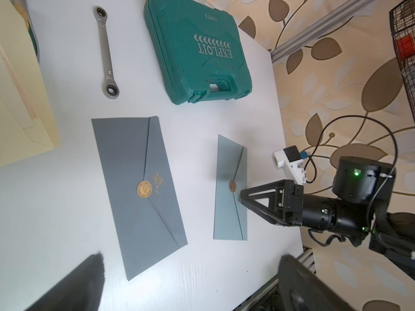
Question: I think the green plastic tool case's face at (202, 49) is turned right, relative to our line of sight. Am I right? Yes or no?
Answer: Yes.

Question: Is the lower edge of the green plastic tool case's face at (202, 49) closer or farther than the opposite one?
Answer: Closer.

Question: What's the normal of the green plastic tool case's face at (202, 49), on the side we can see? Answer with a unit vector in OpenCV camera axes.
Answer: (0.69, -0.18, -0.70)

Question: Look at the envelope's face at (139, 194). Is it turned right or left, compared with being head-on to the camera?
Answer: Right.

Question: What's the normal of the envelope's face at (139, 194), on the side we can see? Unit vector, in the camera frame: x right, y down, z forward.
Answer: (0.69, -0.19, -0.70)

